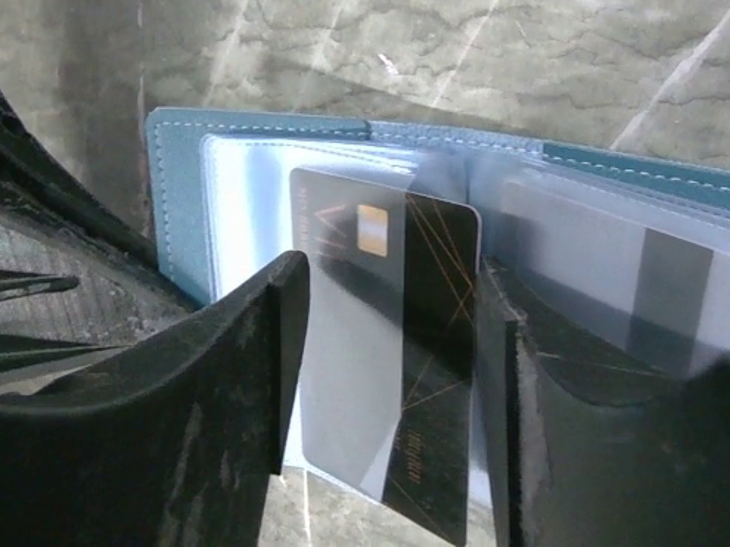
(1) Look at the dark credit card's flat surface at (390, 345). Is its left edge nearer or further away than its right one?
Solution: Further away
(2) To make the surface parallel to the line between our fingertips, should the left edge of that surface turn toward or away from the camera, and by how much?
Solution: Turn it 29 deg toward the camera
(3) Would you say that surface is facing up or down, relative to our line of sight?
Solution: Down
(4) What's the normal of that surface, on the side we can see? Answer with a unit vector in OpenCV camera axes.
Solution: [-0.56, 0.30, -0.78]
